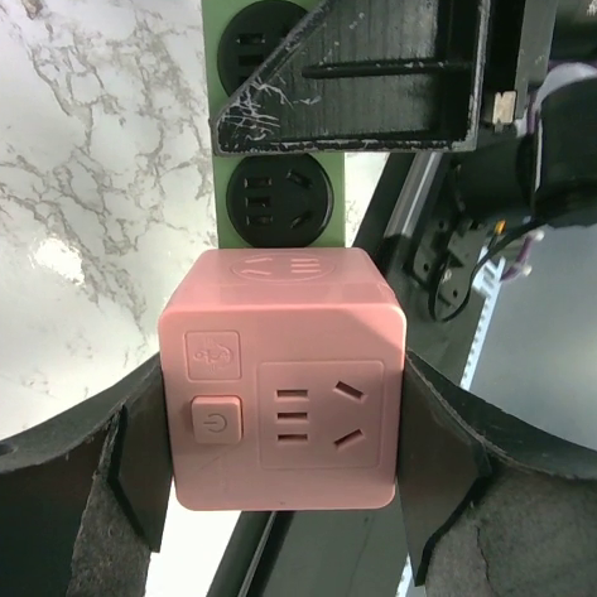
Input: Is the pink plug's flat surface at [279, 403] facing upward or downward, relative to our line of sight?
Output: Down
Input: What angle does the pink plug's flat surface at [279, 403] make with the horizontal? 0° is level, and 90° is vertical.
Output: 37 degrees
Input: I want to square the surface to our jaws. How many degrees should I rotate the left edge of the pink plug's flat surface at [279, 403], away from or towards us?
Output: Turn it 1 degree away from us
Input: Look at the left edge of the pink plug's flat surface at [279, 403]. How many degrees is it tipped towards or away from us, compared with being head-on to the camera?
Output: 0 degrees
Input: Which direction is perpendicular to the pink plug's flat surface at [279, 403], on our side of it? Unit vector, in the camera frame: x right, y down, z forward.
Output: [0.03, 0.24, -0.97]
